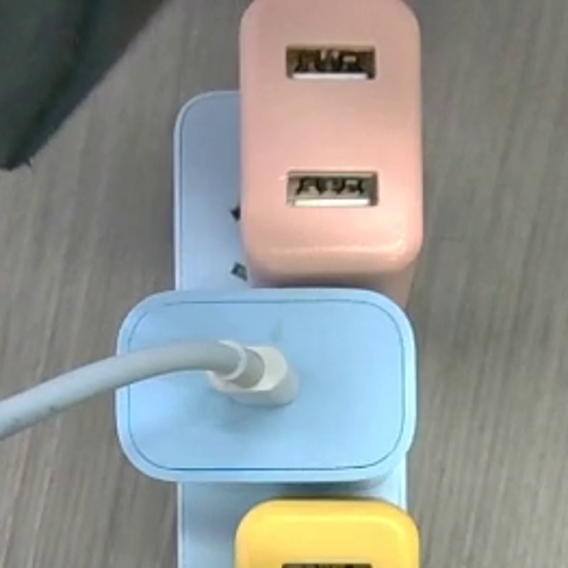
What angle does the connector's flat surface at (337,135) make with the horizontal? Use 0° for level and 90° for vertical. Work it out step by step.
Normal (right, down, forward): x=-0.08, y=-0.29, z=-0.95
Up: x=-0.20, y=-0.27, z=-0.94
Result: 7°
